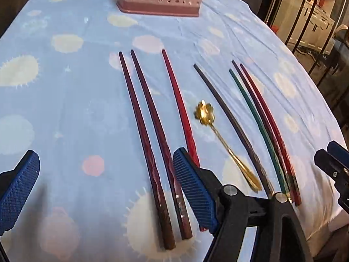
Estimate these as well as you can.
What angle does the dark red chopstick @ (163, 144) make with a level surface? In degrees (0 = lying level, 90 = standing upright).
0 degrees
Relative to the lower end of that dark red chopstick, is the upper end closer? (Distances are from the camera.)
No
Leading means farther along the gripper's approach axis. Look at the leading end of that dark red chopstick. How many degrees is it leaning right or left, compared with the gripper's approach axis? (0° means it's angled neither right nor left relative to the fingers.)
Left by 8 degrees
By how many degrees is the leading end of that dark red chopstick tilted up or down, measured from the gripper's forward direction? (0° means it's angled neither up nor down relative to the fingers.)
Up by 33 degrees
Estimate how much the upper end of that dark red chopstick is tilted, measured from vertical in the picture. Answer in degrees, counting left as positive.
16
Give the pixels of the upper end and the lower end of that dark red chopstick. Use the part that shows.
(131, 49) and (187, 239)
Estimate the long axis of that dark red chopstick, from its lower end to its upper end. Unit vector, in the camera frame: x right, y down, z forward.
[-0.31, -0.84, 0.44]
